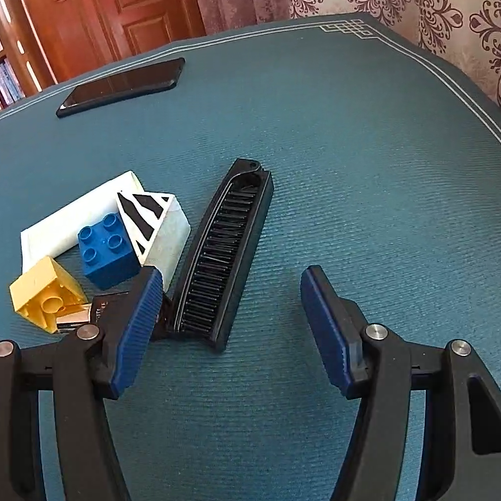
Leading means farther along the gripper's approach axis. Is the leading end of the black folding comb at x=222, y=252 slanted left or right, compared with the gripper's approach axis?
right

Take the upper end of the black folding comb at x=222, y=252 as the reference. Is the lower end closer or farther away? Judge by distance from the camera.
closer

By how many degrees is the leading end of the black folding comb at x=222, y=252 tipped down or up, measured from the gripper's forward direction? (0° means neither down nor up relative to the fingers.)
up by 39°

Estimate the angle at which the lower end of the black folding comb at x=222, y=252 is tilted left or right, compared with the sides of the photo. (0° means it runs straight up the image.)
left by 20°

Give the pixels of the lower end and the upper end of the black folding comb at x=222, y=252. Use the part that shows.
x=188, y=343 and x=255, y=161

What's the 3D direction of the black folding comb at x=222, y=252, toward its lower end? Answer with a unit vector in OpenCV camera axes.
x=-0.27, y=0.86, z=-0.43

